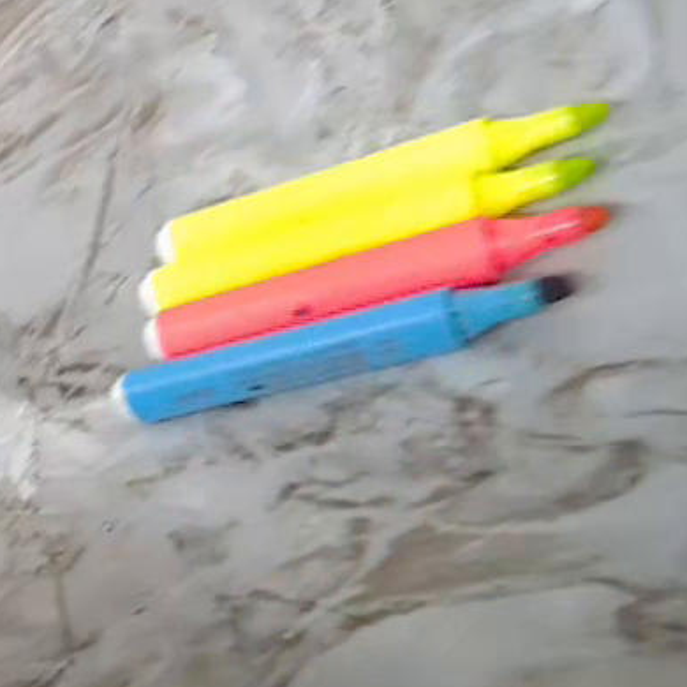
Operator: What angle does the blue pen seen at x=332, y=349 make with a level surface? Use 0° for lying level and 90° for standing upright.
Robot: 1 degree.
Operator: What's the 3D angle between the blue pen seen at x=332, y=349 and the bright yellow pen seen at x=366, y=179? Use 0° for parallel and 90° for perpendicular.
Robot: 2 degrees.
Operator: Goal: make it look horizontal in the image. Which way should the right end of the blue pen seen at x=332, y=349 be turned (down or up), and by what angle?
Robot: Turn it 14 degrees down.
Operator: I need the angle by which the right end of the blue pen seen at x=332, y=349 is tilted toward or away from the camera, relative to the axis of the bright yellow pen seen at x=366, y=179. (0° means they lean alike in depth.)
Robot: 0 degrees.
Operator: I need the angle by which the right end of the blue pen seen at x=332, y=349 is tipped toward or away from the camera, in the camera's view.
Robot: 21 degrees toward the camera.
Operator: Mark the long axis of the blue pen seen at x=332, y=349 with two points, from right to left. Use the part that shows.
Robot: x=570, y=288 and x=119, y=404
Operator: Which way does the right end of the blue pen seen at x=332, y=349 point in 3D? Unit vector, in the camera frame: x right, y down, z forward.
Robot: [0.91, -0.22, -0.34]
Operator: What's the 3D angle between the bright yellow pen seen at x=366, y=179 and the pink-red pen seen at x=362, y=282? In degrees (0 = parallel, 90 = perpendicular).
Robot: 1 degree.
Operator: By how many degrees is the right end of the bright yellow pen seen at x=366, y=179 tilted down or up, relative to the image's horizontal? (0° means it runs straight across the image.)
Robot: 17 degrees up.
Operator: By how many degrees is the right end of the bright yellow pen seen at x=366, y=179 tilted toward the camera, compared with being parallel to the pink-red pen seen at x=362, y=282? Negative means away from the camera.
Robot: 0
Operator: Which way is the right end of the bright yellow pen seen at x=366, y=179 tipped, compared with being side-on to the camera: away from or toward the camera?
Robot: Toward the camera.
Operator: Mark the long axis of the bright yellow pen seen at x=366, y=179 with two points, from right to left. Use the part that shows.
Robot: x=607, y=106 and x=154, y=243
